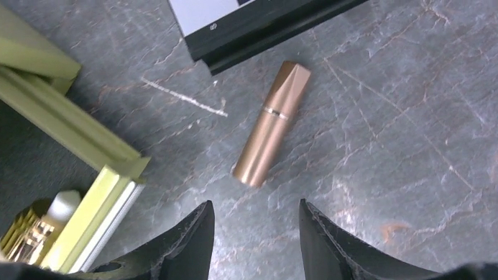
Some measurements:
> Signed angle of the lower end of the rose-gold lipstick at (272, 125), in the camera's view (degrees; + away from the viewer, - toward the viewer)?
1
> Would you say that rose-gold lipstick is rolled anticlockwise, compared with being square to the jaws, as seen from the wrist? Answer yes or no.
no
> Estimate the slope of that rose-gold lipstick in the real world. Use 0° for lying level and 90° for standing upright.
3°
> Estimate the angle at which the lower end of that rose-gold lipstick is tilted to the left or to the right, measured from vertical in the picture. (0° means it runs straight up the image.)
23° left
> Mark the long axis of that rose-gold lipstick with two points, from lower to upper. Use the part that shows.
(247, 184) and (298, 64)
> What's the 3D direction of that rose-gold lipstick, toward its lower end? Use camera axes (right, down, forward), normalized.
(-0.39, 0.92, 0.09)
